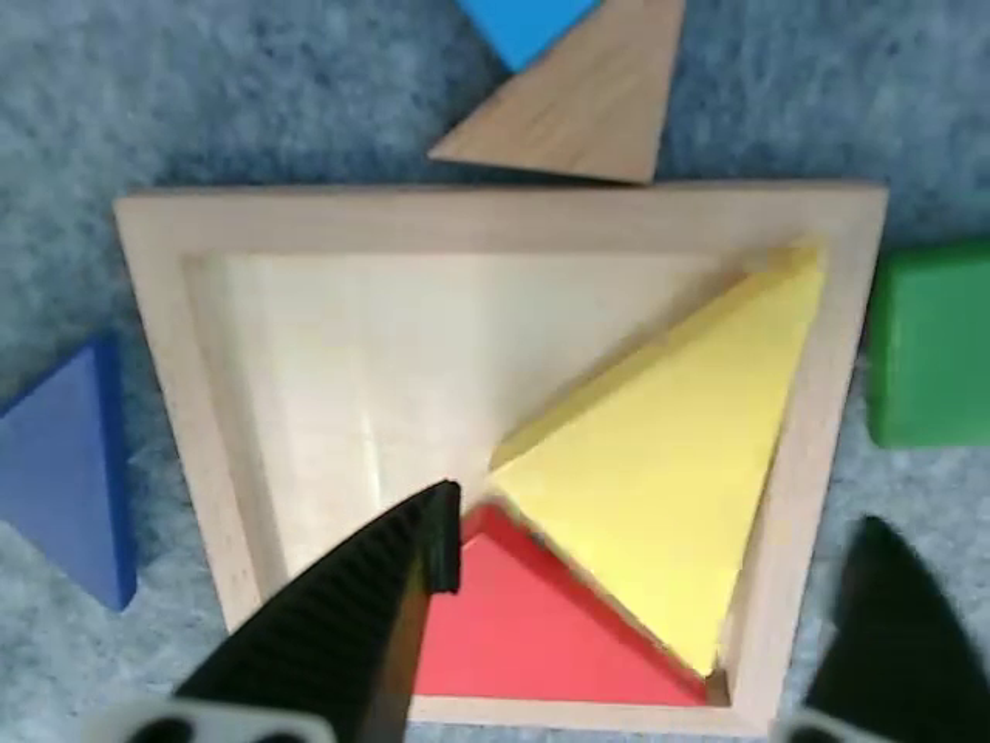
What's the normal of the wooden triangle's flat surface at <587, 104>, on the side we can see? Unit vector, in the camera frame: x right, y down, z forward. (-0.07, 0.42, -0.91)
